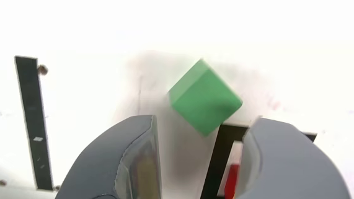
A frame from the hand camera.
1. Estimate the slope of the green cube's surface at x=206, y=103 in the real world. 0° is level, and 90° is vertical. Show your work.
Normal (right, down, forward): (0.03, 0.25, -0.97)
Up: (0.06, 0.32, -0.94)
Result: 5 degrees
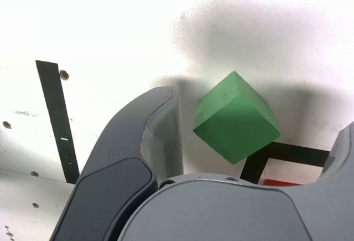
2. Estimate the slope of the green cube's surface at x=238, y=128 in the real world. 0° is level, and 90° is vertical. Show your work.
Normal (right, down, forward): (-0.14, 0.52, -0.84)
Up: (-0.14, 0.54, -0.83)
Result: 1 degree
